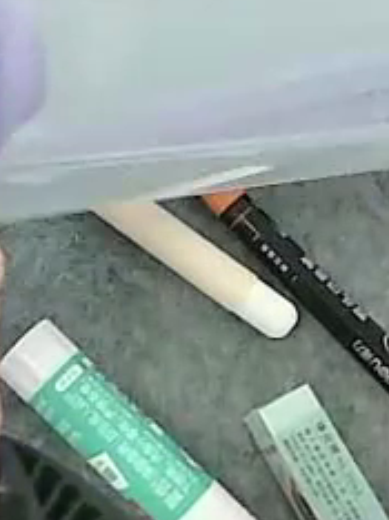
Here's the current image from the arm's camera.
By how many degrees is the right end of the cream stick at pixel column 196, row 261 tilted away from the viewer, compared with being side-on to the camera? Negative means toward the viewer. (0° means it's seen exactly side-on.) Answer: -4
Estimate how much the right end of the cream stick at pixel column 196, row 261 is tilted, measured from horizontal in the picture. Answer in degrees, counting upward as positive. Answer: -35
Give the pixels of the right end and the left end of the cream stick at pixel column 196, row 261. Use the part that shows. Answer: column 292, row 330 and column 102, row 194
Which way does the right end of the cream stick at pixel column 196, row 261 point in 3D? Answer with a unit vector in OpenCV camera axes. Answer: x=0.81, y=0.59, z=-0.07
